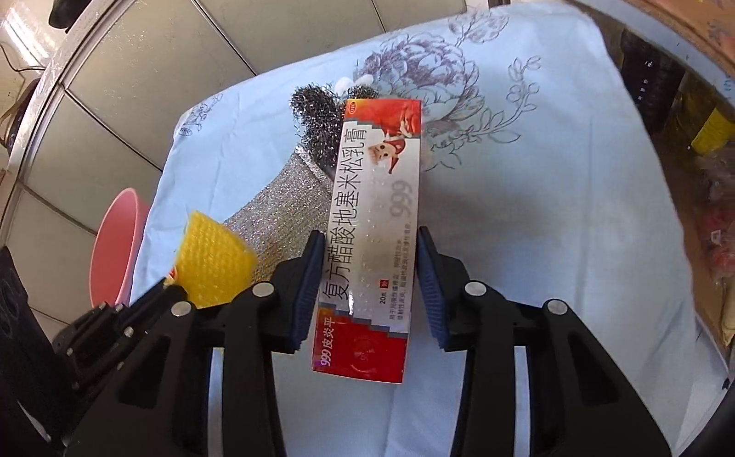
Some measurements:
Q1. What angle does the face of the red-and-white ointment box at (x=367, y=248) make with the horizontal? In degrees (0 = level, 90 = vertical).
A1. 14 degrees

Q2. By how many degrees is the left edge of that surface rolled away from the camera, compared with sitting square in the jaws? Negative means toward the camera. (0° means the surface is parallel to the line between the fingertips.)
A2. 8

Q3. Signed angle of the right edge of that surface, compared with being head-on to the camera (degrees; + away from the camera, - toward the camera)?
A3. -8

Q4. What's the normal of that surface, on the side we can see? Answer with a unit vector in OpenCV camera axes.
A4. (-0.14, -0.18, -0.97)

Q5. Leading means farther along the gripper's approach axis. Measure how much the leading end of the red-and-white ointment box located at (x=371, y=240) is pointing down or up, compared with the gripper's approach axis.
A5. 52 degrees up

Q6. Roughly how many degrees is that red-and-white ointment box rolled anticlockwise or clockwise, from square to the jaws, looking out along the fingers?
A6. 6 degrees clockwise

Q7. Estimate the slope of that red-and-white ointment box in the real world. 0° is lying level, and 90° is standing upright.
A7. 6 degrees

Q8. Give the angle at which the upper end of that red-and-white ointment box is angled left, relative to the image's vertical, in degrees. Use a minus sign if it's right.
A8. -5

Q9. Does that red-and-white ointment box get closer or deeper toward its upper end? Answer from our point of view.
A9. deeper

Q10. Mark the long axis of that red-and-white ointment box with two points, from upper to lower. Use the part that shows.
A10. (x=381, y=97) and (x=359, y=380)

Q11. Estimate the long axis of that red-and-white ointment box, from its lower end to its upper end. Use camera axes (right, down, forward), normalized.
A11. (0.08, -0.98, 0.17)

